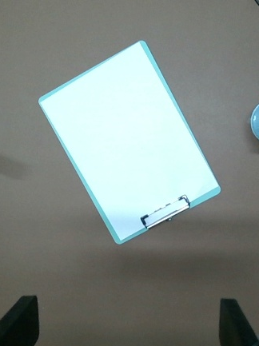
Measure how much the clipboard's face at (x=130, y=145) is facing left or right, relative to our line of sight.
6° left

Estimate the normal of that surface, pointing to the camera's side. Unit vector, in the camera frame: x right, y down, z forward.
(-0.12, 0.04, -0.99)

